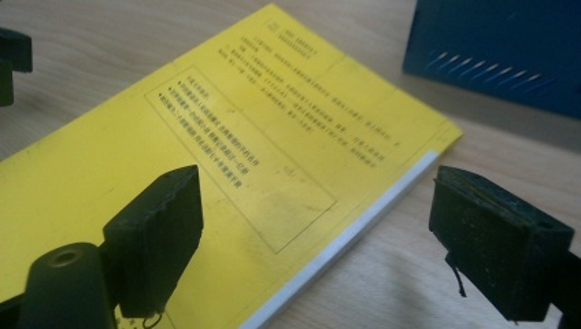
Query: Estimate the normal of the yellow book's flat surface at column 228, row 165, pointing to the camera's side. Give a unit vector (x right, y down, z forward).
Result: (-0.08, -0.52, -0.85)
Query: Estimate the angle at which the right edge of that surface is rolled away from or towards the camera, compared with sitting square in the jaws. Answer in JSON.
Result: {"direction": "towards", "degrees": 5}
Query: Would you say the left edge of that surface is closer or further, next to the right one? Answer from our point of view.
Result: Further
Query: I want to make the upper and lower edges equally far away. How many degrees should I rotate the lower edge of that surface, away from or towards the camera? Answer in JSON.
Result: {"turn": "away", "degrees": 33}
